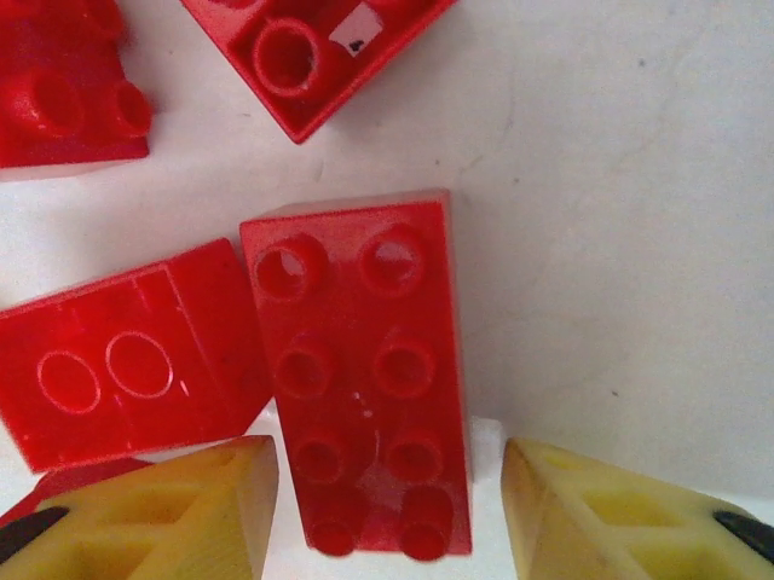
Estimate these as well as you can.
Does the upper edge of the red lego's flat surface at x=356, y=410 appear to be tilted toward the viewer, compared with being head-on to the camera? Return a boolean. true
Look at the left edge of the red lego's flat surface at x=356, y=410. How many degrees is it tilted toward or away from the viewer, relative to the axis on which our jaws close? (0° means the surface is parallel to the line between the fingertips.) away by 7 degrees
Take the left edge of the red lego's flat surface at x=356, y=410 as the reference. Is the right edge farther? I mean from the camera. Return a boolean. false
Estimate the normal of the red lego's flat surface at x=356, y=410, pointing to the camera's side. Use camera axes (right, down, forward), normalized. (-0.13, 0.28, -0.95)
